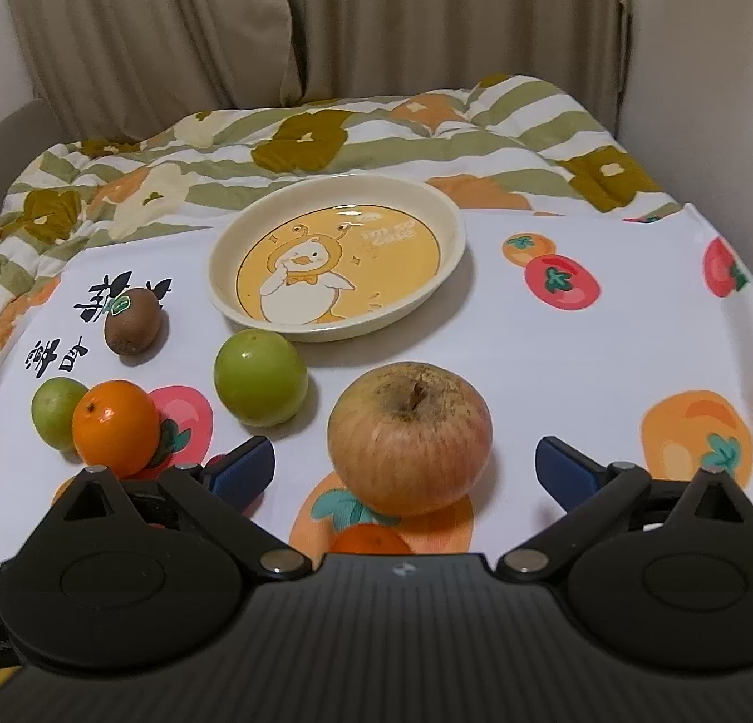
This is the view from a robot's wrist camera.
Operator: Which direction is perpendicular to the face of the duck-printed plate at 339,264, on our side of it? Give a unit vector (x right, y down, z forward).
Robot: x=-0.11, y=-0.60, z=-0.79
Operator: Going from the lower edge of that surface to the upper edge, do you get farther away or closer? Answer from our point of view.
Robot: farther away
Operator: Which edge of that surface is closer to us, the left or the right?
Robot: right
